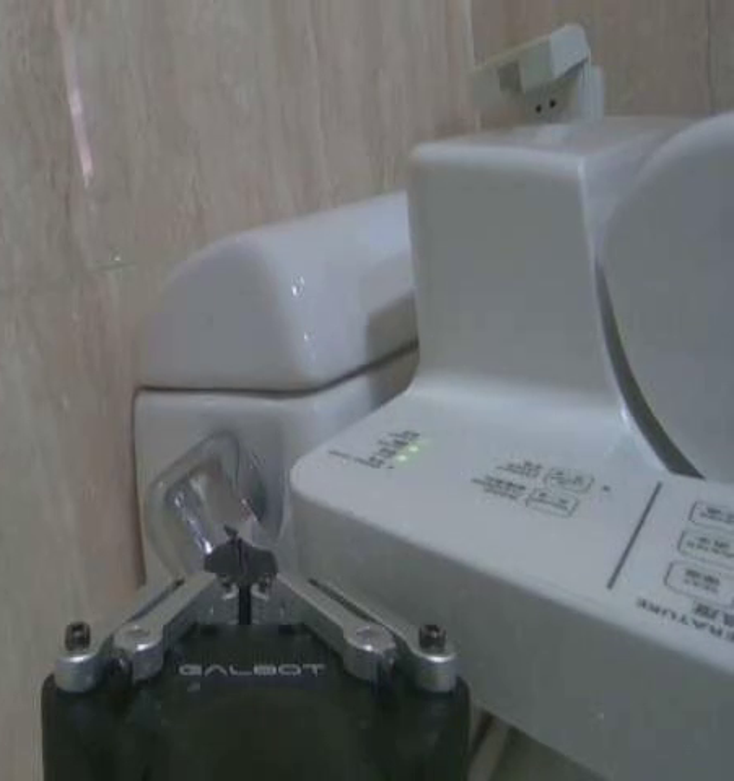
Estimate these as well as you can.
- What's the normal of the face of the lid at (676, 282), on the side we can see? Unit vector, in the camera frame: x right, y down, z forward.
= x=-0.49, y=0.22, z=-0.84
